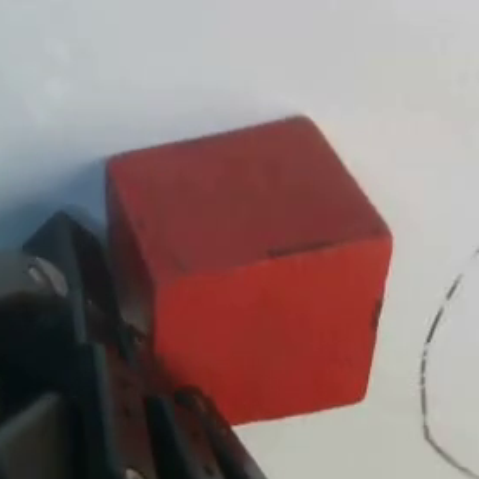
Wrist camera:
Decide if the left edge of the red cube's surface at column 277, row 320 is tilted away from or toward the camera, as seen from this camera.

Toward

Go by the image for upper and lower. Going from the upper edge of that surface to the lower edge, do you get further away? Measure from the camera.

Yes

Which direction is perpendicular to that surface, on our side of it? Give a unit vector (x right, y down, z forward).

(0.31, 0.54, -0.78)

